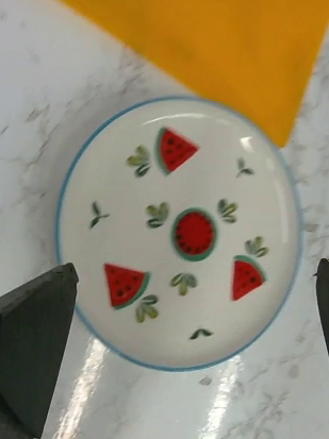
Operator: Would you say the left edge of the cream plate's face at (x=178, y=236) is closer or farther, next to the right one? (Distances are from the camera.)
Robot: closer
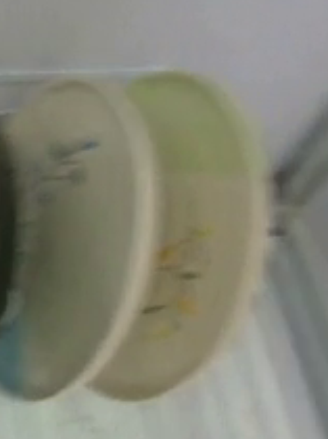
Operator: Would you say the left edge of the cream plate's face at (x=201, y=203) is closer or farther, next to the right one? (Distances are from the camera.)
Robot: farther
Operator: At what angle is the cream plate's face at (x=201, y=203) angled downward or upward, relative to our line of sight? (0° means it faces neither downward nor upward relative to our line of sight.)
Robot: 13 degrees upward
